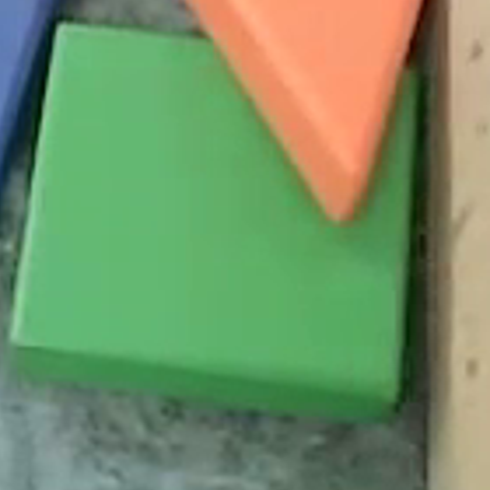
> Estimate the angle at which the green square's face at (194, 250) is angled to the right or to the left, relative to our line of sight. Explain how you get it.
Normal (right, down, forward): x=0.16, y=-0.37, z=-0.91
Result: to the right by 8°
